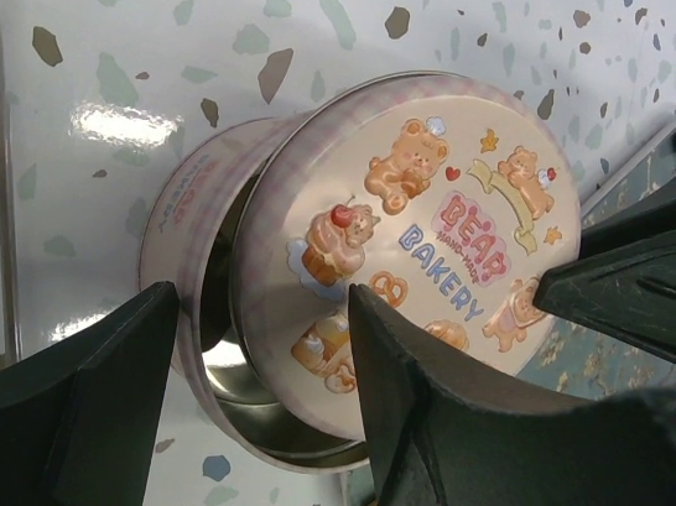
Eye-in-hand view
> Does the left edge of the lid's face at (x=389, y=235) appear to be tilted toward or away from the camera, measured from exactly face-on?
Toward the camera.
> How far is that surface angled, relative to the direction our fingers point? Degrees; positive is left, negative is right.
-23
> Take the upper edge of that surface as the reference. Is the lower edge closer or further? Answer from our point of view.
Further.
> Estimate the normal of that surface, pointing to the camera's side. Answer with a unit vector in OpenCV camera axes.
[0.43, 0.29, -0.85]
